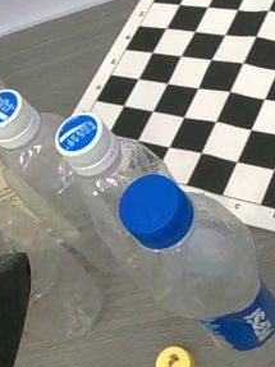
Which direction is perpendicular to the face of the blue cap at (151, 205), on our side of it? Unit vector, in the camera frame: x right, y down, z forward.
[-0.37, -0.34, -0.86]
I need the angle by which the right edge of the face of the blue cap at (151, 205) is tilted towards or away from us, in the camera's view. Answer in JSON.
{"direction": "towards", "degrees": 21}
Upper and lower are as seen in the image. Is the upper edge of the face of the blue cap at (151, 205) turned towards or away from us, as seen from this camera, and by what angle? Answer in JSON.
{"direction": "away", "degrees": 19}
